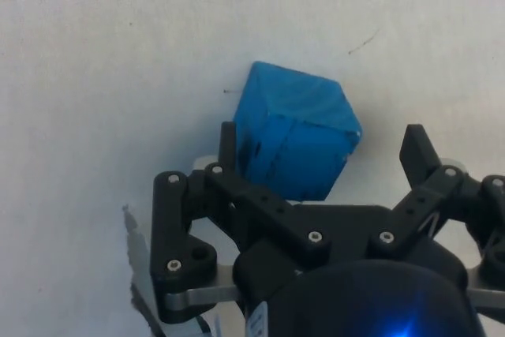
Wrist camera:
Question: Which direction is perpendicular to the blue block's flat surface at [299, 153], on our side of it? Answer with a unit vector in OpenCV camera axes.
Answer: (0.14, 0.62, -0.77)

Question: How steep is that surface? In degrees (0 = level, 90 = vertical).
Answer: 2 deg

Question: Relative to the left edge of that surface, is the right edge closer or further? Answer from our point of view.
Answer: Further

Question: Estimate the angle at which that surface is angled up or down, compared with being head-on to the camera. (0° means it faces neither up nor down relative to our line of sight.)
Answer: 38 deg down

